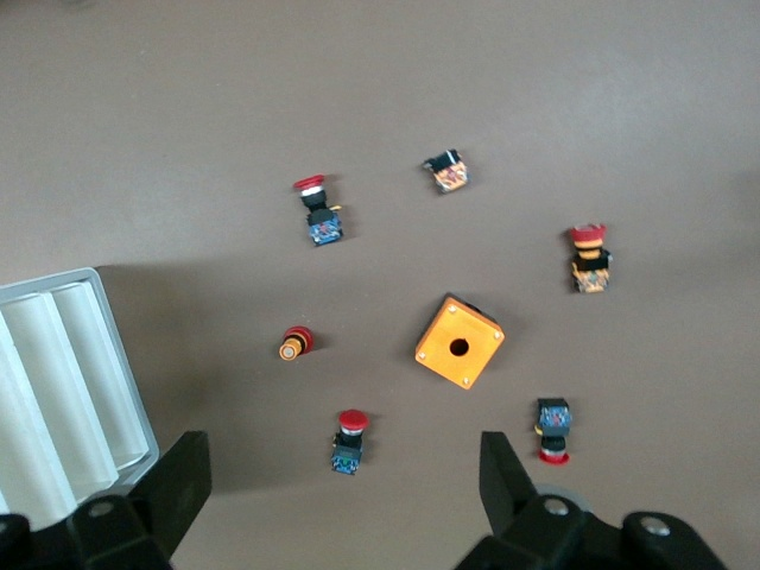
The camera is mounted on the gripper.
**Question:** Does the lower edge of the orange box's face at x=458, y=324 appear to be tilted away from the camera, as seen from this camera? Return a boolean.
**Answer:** true

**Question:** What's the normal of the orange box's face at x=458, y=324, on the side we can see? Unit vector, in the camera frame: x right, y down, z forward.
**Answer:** [-0.10, 0.20, -0.98]

